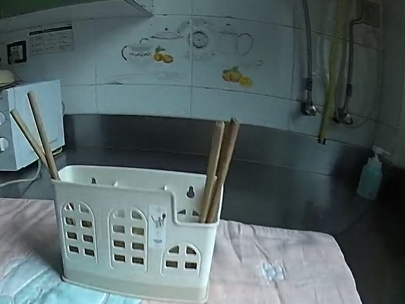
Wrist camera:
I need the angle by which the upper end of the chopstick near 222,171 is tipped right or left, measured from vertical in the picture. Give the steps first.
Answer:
Ends: upper 234,118; lower 209,224
Result: 13 degrees right
